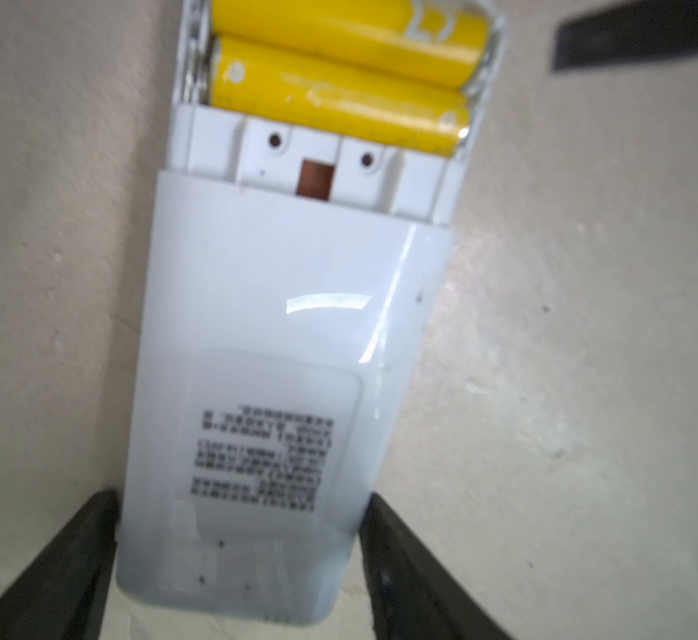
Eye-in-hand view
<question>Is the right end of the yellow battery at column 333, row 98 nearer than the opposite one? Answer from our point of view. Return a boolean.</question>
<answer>false</answer>
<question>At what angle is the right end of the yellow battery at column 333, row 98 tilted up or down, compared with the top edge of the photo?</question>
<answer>14 degrees down</answer>
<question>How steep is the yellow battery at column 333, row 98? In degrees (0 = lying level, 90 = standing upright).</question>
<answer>1 degree</answer>
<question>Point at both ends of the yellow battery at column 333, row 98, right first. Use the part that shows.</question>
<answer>column 468, row 131 and column 209, row 68</answer>
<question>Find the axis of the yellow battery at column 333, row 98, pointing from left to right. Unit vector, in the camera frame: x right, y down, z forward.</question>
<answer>[0.91, 0.17, 0.37]</answer>
